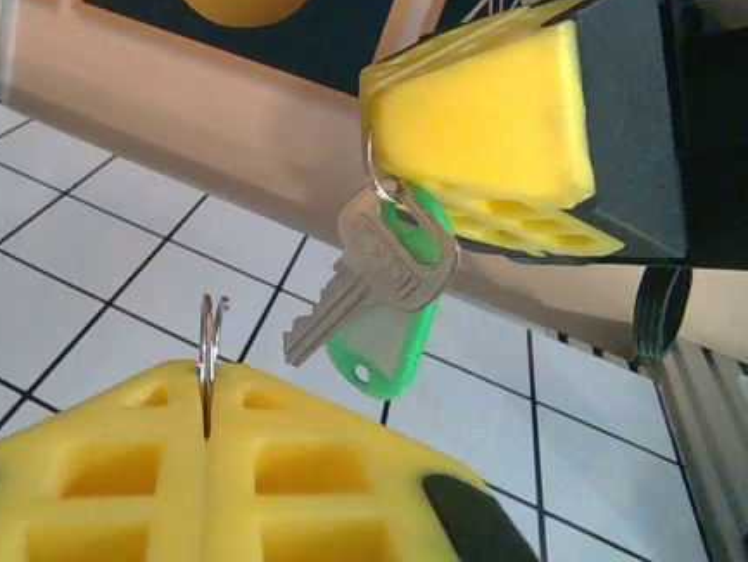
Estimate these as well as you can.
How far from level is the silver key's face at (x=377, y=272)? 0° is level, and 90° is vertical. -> 89 degrees
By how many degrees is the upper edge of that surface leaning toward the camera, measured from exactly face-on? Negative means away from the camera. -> 22
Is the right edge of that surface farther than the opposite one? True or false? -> false
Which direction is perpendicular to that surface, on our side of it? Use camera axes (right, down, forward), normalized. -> x=-0.45, y=0.34, z=-0.82
